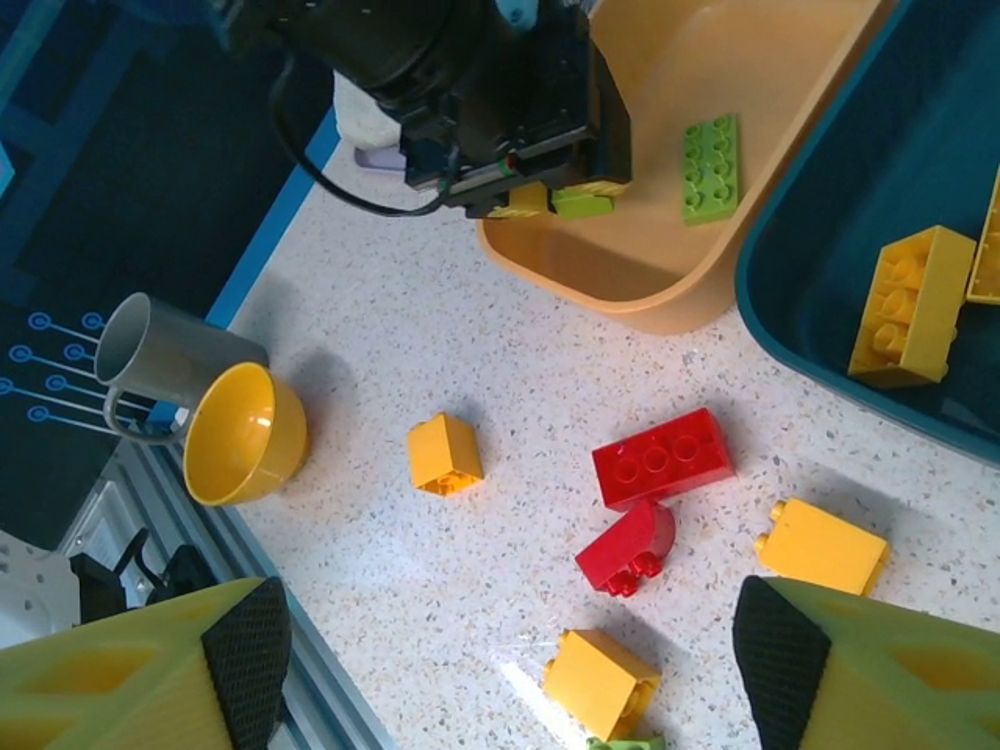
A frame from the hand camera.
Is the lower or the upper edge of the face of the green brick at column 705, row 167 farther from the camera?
upper
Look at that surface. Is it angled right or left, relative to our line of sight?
left
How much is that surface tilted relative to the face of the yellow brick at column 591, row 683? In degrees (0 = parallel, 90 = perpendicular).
1 degree
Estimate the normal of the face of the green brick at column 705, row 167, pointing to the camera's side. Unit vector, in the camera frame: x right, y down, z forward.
[-0.55, -0.33, -0.77]
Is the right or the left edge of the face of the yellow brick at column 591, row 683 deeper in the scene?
left
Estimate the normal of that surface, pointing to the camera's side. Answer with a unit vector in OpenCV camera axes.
[-0.55, -0.33, -0.76]
